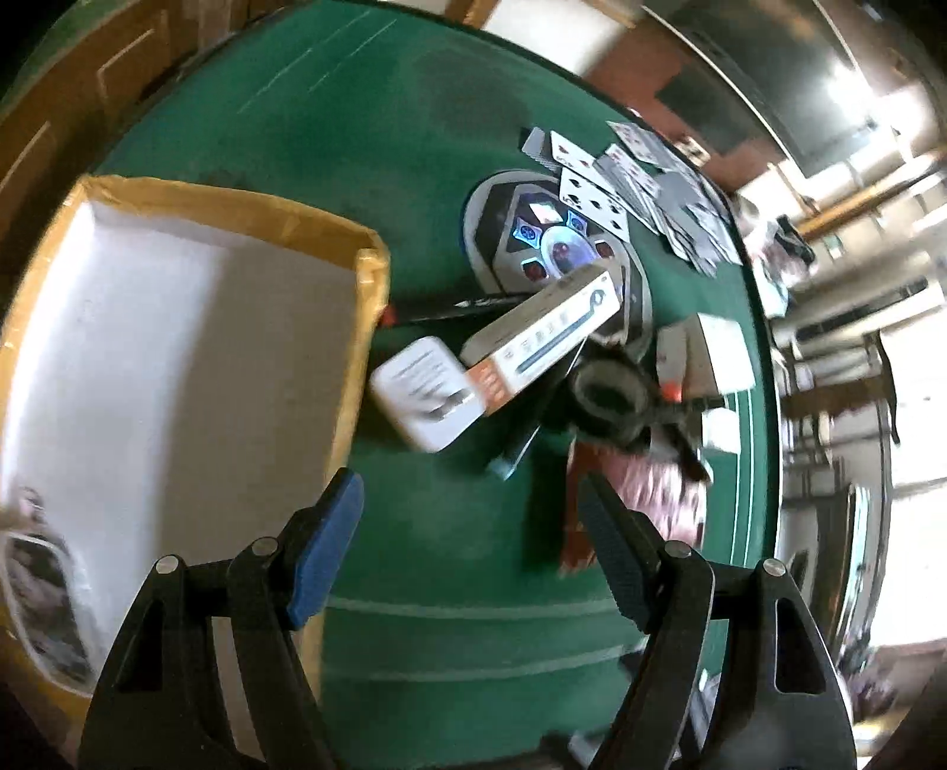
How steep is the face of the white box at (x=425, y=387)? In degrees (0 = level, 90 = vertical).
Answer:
5°
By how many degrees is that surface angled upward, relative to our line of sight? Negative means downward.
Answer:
14
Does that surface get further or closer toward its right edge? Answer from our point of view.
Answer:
further
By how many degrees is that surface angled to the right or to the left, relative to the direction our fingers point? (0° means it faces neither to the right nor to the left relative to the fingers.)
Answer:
19° to the right
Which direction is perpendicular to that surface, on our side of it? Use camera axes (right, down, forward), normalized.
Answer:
[0.31, -0.24, -0.92]
